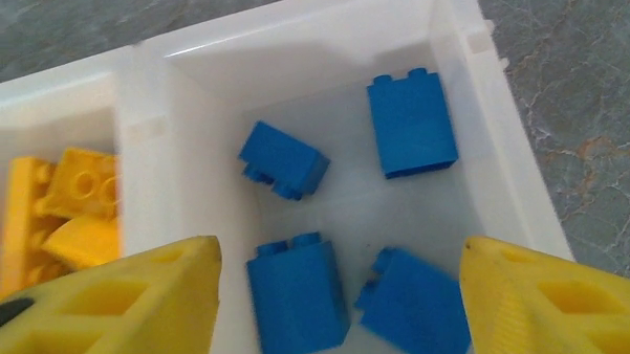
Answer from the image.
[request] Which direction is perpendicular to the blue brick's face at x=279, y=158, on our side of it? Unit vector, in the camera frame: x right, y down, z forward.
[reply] x=-0.18, y=-0.07, z=-0.98
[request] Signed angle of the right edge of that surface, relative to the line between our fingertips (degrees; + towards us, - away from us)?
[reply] 7
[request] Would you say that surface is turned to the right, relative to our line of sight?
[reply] no
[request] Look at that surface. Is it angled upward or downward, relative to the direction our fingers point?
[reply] upward
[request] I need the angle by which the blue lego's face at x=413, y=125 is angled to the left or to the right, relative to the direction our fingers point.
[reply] 12 degrees to the left
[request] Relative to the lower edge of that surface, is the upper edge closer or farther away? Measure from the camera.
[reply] farther away
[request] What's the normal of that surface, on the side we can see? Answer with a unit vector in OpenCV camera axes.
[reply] x=-0.21, y=-0.09, z=-0.97
